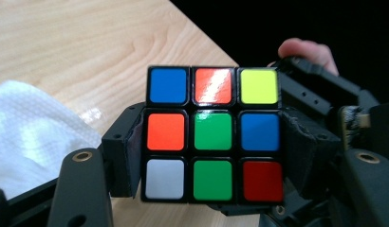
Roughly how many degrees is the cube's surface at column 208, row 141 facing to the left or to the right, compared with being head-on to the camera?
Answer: 4° to the right
